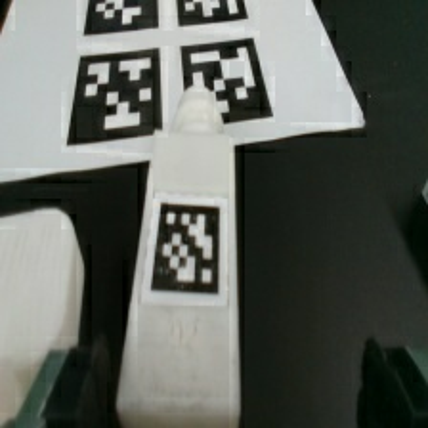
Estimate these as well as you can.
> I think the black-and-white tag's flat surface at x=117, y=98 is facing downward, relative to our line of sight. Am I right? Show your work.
Normal (right, down, forward): (0.01, -0.68, -0.74)
Result: No
